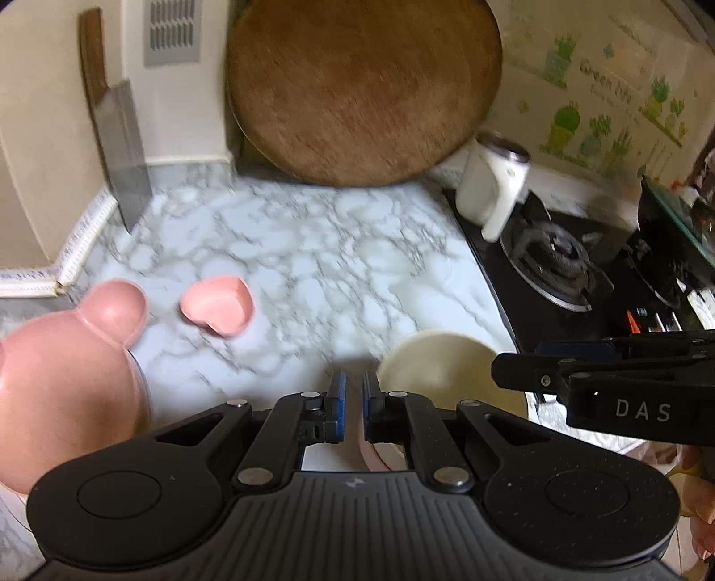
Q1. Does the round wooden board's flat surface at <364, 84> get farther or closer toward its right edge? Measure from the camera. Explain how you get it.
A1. Normal (right, down, forward): [0.22, 0.79, -0.58]
Result: farther

